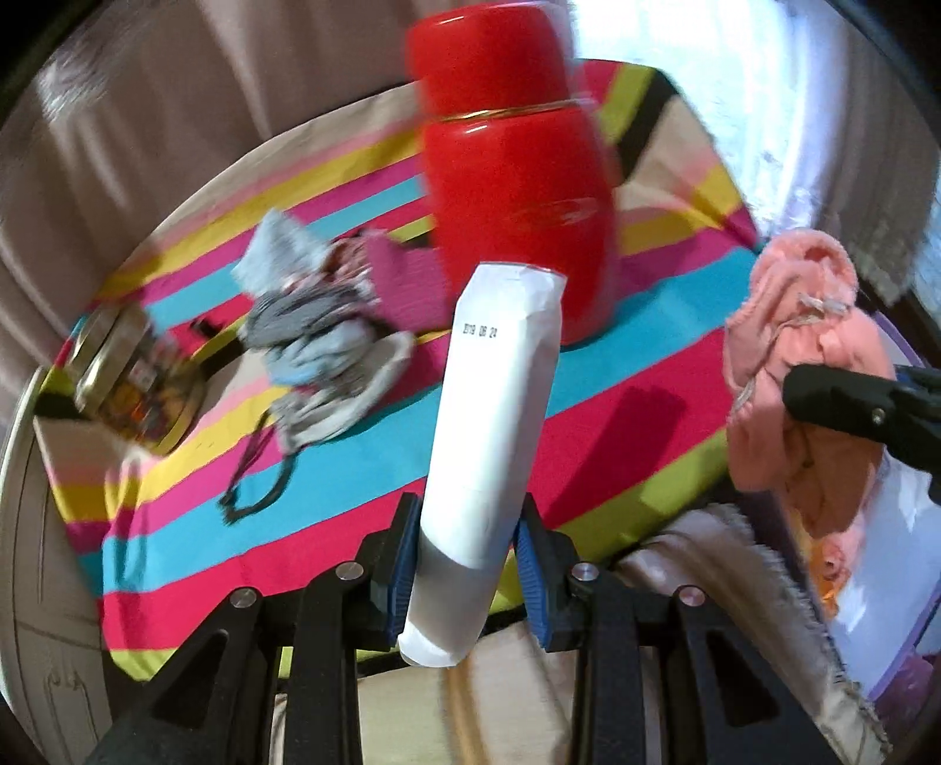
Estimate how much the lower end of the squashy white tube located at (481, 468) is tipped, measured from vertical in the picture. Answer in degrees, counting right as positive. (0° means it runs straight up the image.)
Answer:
-11
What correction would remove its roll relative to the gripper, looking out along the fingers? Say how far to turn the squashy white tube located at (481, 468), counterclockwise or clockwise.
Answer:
Turn it counterclockwise by 10 deg
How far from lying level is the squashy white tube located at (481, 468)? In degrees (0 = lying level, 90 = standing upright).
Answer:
31 deg
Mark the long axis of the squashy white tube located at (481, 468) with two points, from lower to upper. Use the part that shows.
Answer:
(437, 670) and (518, 263)
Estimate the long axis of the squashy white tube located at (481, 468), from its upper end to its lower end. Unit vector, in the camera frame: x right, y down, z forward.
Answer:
(-0.18, 0.98, 0.03)
